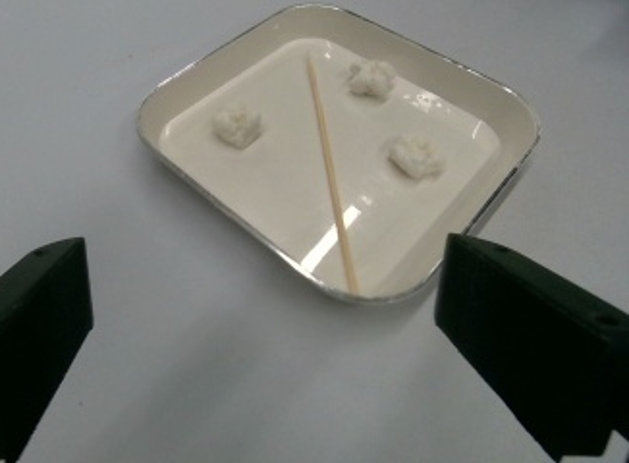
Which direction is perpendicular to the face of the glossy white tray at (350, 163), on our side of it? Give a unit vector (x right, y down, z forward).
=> [0.18, -0.52, -0.83]
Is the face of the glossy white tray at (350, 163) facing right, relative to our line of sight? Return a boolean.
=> True
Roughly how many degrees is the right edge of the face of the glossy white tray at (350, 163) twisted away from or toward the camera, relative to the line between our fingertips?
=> 0 degrees.
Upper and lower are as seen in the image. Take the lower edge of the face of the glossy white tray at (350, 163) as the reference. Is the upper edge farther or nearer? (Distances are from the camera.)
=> Farther.
